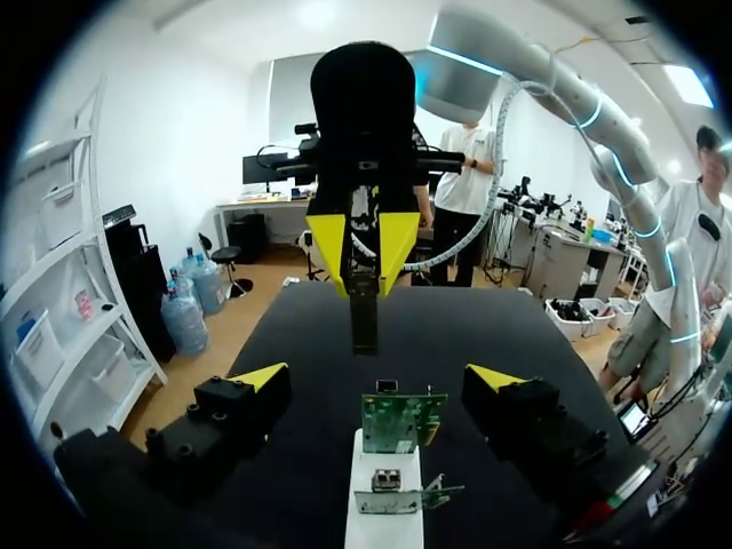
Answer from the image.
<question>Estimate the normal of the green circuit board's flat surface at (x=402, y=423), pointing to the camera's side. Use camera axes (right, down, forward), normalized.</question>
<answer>x=-0.06, y=0.43, z=-0.90</answer>
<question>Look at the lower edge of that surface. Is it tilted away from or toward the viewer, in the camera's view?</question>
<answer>Away.</answer>
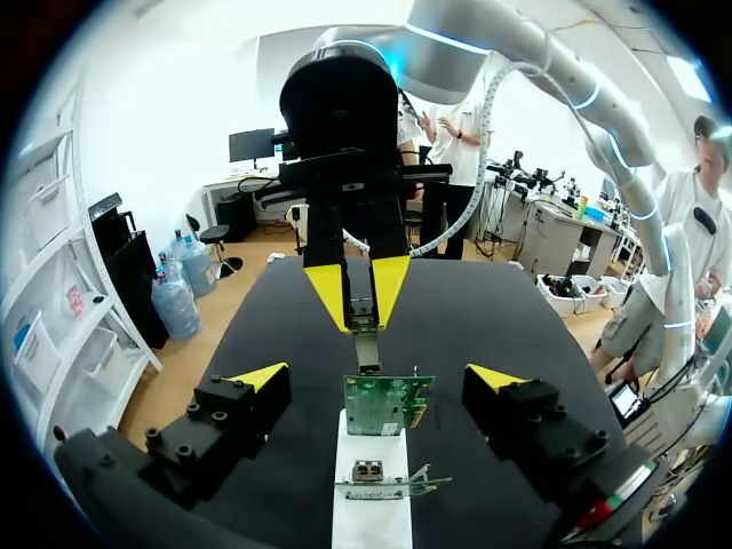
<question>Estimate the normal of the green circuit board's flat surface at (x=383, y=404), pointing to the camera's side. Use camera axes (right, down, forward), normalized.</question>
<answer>x=-0.04, y=0.53, z=-0.85</answer>
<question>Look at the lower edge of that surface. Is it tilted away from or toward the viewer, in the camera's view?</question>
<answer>Away.</answer>
